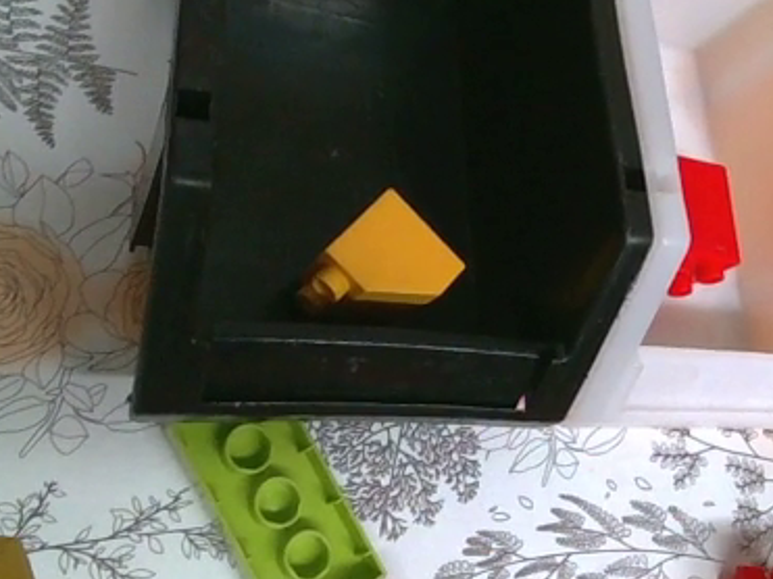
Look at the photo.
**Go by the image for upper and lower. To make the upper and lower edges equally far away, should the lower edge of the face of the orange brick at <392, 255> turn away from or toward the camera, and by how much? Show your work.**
Normal (right, down, forward): (0.37, -0.26, -0.89)
Result: turn it 19 deg away from the camera

